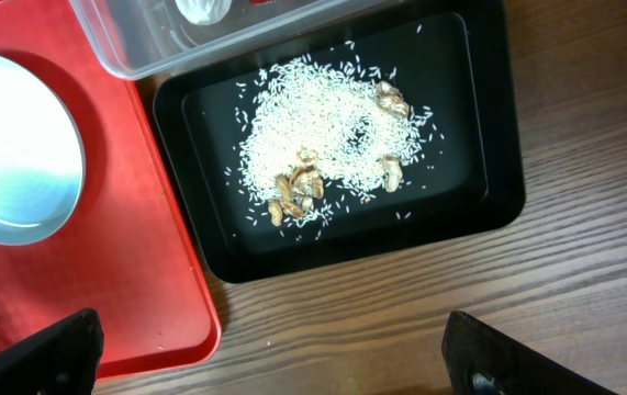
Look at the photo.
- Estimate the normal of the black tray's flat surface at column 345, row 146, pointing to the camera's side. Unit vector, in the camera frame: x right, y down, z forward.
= [0.00, 0.27, -0.96]
